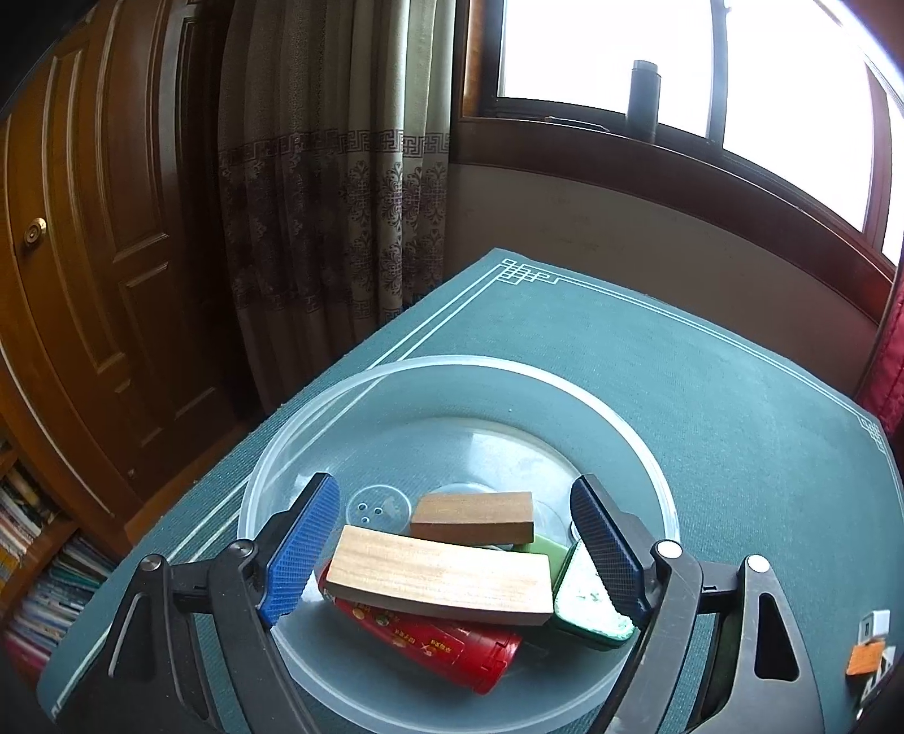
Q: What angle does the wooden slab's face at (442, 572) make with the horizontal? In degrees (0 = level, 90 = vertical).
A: 11 degrees.
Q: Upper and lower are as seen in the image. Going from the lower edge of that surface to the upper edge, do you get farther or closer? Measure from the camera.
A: Farther.
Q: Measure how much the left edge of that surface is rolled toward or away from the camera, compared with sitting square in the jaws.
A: 7 degrees toward the camera.
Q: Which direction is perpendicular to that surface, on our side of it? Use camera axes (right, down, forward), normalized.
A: [0.13, -0.87, -0.48]
